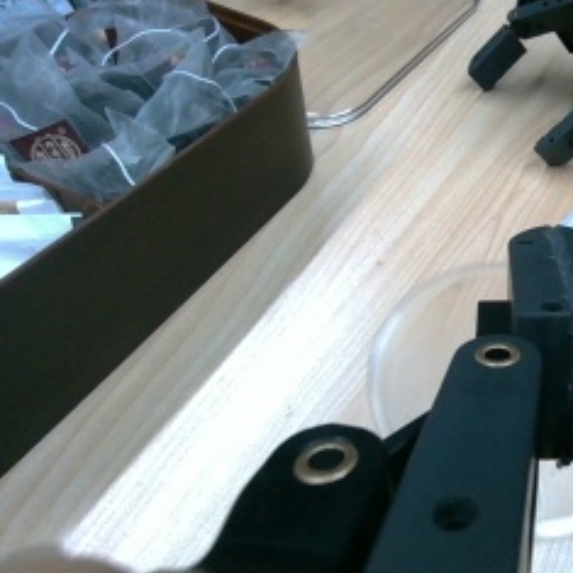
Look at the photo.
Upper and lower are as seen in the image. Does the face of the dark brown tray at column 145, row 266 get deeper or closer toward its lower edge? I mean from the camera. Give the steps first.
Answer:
Normal (right, down, forward): [0.80, 0.38, -0.46]
Result: deeper
